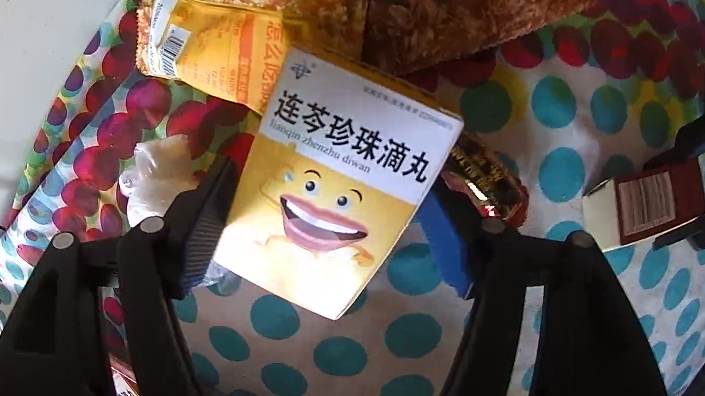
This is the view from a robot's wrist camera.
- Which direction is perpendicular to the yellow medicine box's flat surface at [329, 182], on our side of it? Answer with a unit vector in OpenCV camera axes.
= [-0.13, 0.41, -0.90]
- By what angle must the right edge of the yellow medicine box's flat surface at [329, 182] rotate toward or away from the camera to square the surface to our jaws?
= turn it 13 degrees away from the camera
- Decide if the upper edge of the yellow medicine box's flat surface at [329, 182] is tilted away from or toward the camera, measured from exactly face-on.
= toward
